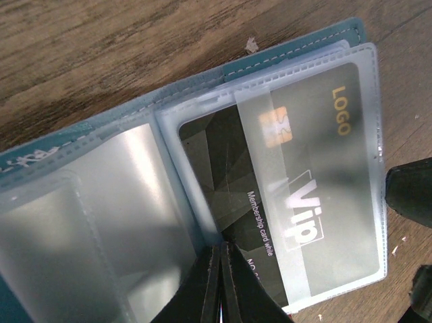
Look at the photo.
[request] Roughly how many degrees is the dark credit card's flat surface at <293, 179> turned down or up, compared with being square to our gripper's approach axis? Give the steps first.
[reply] Normal (right, down, forward): [0.07, 0.35, -0.93]
Fingers: [0.01, -0.41, 0.91]
Result: up by 4 deg
